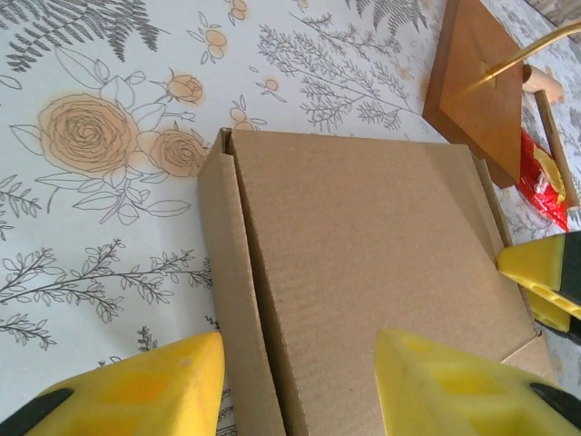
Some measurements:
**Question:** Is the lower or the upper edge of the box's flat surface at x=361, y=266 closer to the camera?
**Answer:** lower

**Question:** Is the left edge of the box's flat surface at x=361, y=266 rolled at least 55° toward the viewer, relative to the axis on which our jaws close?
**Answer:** no

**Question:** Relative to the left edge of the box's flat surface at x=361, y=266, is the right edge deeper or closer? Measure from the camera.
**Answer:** deeper

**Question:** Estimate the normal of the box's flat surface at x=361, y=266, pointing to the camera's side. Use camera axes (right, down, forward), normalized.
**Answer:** (0.52, -0.31, -0.80)

